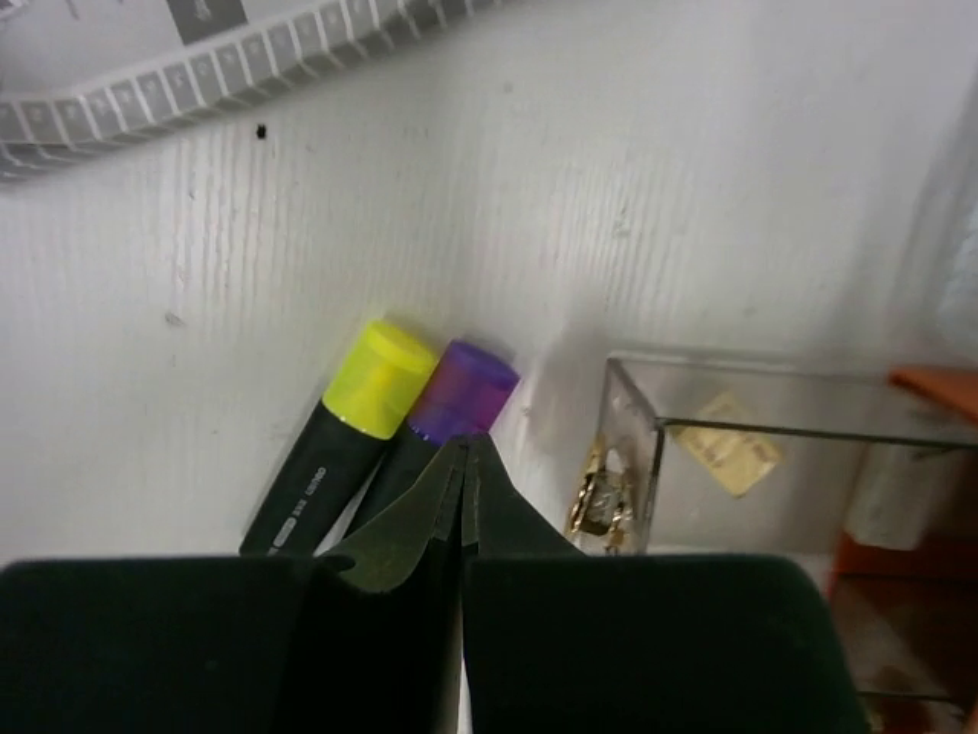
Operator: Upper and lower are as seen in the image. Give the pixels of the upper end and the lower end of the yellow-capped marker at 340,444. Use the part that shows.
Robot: 406,332 and 267,567
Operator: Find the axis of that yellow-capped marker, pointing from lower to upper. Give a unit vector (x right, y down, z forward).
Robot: [0.53, -0.80, -0.28]
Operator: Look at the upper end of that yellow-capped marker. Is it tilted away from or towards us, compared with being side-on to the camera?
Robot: towards
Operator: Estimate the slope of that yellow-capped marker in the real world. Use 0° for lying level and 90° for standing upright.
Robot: 1 degree
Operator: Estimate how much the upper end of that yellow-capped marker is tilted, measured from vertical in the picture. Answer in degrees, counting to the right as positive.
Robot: 31
